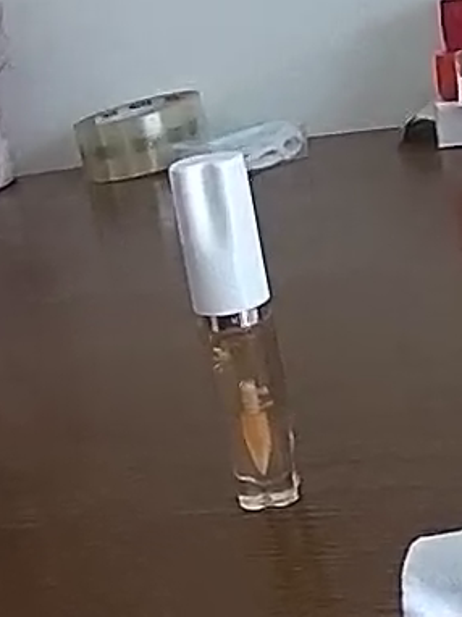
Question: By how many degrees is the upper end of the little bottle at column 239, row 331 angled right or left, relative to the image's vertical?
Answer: left by 12°

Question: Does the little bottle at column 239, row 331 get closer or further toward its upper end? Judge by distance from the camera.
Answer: closer

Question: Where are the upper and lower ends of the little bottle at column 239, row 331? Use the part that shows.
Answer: column 204, row 153 and column 278, row 508

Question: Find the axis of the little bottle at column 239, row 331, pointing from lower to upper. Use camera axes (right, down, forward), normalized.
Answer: (-0.19, -0.91, -0.38)

